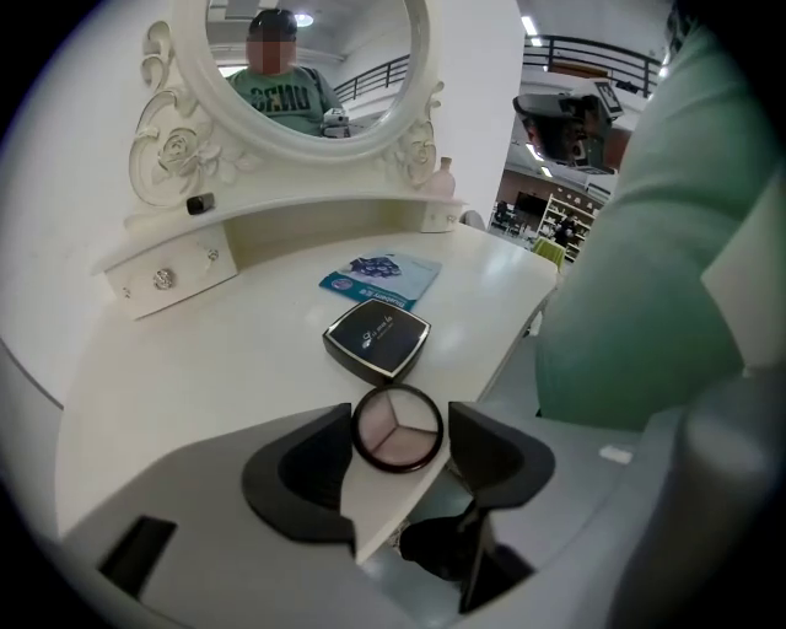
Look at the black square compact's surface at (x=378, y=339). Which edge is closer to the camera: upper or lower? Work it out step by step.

Normal (right, down, forward): (0.09, -0.74, -0.67)
Result: lower

